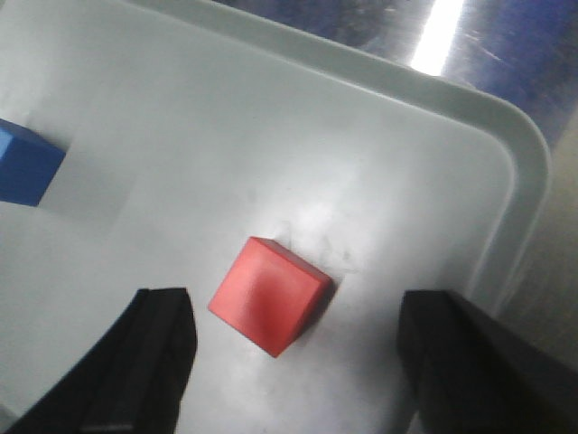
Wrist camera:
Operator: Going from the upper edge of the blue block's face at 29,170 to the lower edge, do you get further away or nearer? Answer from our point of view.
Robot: Further away.
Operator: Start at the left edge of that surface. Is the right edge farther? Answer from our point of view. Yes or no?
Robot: Yes.
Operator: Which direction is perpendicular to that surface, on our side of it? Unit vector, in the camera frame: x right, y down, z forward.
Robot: x=0.84, y=0.48, z=-0.25
